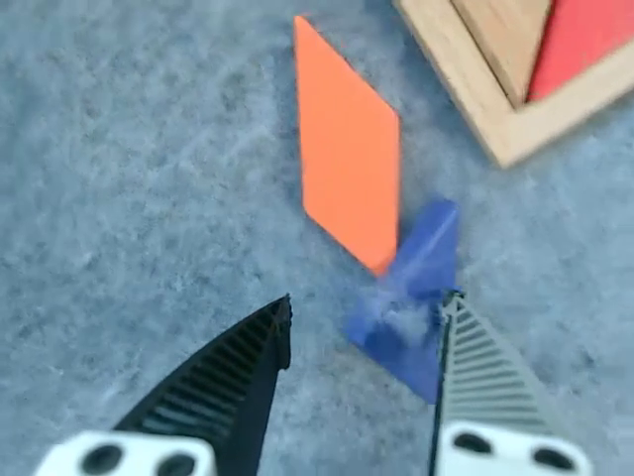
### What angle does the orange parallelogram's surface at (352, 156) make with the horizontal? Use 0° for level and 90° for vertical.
1°.

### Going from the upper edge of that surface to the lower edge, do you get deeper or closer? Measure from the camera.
Deeper.

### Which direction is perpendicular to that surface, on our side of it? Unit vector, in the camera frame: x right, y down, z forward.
(-0.10, 0.32, -0.94)

